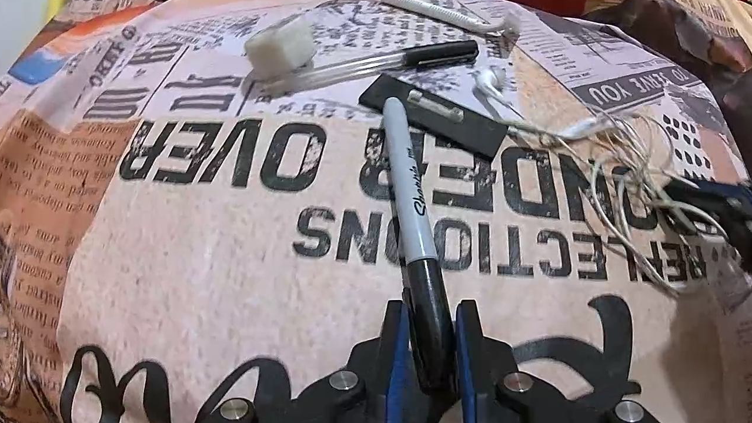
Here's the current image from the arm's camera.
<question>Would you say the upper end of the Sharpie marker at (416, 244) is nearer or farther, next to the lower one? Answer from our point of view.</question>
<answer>farther</answer>
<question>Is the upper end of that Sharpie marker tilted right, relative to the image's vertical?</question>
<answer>no</answer>
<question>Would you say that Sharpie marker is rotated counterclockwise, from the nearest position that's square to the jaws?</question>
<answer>yes</answer>
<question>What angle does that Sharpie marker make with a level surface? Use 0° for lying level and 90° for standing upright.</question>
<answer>1 deg</answer>
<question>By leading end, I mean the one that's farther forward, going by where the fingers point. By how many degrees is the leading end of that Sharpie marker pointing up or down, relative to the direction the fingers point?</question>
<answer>up by 46 deg</answer>
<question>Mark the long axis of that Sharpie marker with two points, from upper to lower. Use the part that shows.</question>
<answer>(391, 97) and (444, 391)</answer>
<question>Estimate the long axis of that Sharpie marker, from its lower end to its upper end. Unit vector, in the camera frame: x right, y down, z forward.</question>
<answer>x=-0.10, y=-0.85, z=0.52</answer>
